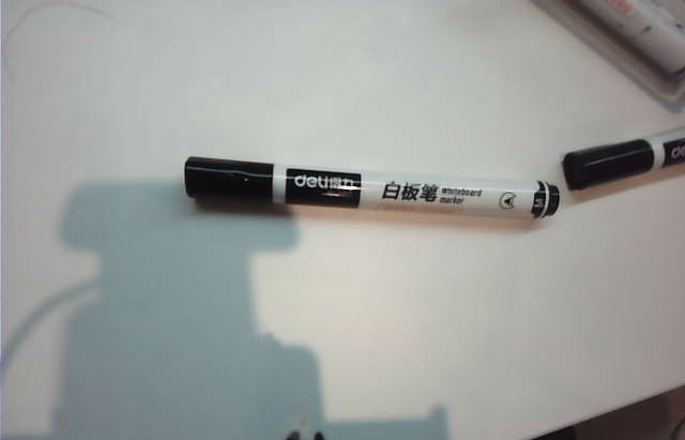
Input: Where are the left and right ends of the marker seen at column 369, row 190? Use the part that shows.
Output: column 185, row 176 and column 558, row 204
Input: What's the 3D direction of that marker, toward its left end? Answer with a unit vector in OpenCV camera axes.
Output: [-0.99, -0.07, -0.11]
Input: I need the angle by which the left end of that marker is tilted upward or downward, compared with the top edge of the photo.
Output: up by 4 degrees
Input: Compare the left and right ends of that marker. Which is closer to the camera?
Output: left
